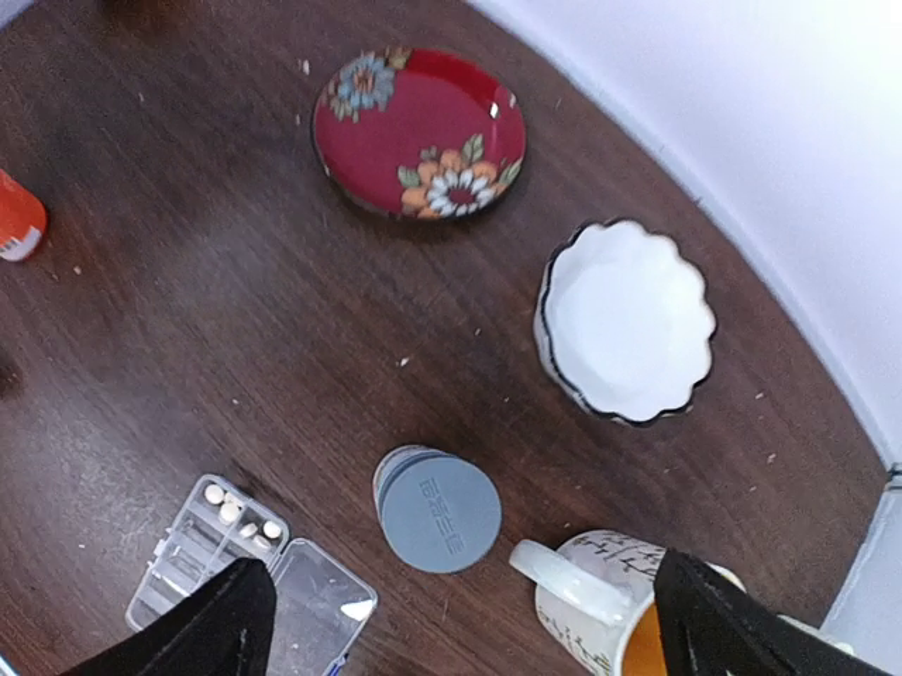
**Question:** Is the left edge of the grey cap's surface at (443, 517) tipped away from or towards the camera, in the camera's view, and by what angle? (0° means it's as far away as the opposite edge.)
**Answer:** 10° towards

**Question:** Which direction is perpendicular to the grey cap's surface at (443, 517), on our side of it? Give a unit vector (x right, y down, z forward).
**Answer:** x=0.18, y=-0.19, z=-0.96

